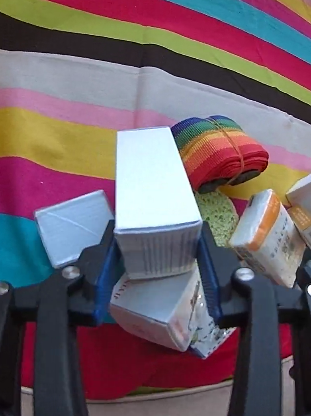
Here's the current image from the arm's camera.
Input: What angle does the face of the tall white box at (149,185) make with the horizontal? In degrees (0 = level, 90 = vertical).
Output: 32°
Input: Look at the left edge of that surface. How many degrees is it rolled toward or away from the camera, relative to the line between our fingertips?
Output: away from the camera by 3°
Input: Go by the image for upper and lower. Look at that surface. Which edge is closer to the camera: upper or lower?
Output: the lower edge
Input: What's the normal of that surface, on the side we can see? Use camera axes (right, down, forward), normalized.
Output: [-0.05, -0.66, -0.75]
